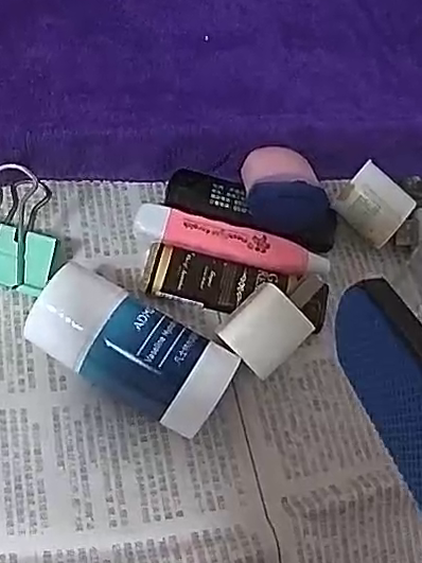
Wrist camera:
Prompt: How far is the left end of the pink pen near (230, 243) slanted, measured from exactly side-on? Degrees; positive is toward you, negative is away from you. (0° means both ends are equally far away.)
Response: 8

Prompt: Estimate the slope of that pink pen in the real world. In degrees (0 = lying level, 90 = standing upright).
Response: 1 deg.

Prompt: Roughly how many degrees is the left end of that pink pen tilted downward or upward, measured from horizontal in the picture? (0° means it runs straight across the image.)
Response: 15 deg up.

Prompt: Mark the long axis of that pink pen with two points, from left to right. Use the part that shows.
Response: (135, 216) and (325, 268)

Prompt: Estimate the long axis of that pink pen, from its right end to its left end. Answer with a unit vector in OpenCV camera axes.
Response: [-0.95, -0.27, -0.12]

